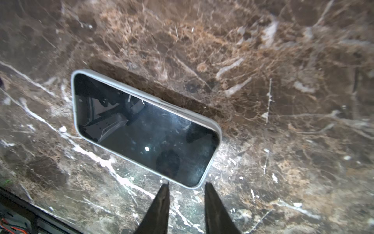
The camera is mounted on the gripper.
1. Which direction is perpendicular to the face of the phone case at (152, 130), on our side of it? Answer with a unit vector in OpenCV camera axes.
[-0.24, 0.37, -0.90]
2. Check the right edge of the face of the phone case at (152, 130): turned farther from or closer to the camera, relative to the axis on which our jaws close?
closer
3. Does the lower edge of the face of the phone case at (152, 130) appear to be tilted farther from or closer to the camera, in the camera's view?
farther
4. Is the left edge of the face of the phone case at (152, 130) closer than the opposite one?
no
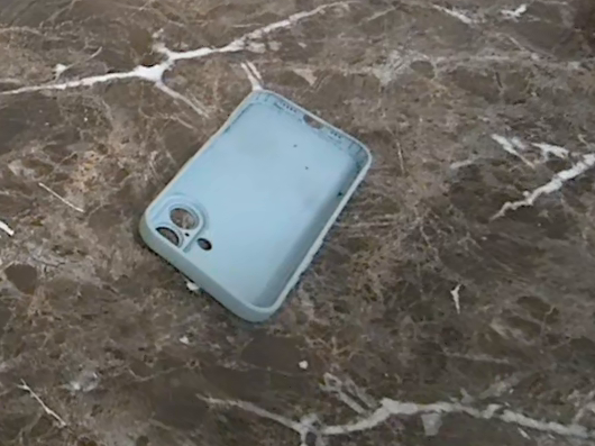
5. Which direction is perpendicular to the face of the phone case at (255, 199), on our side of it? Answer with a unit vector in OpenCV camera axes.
[0.41, -0.62, -0.66]
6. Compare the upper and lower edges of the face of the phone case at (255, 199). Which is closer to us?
lower
